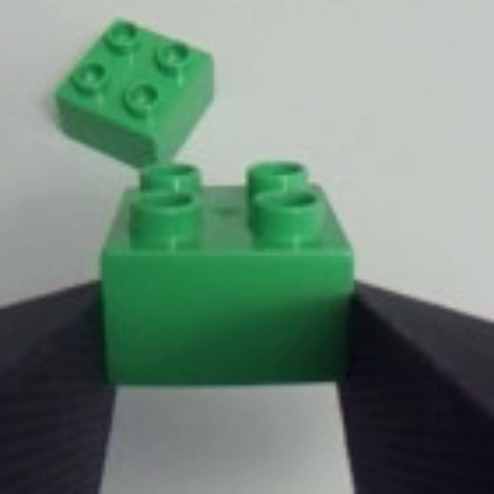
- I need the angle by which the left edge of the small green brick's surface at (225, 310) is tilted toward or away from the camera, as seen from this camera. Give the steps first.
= Normal (right, down, forward): [0.04, 0.36, -0.93]
Result: Toward by 1°.
